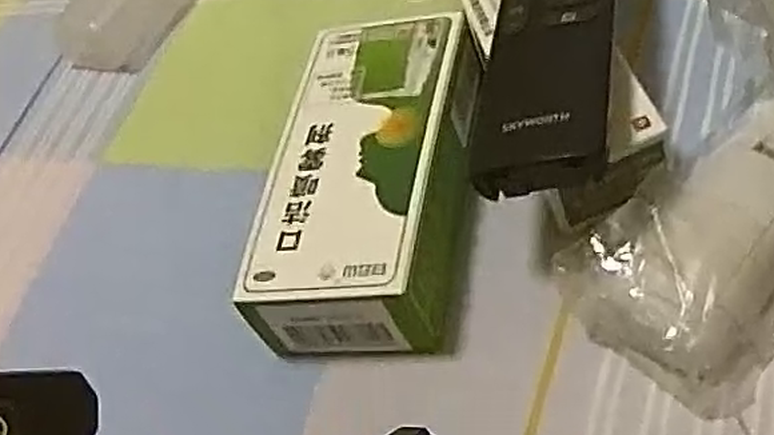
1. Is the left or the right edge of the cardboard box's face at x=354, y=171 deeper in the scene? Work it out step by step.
Normal (right, down, forward): [-0.34, -0.60, -0.72]
Result: The left edge.
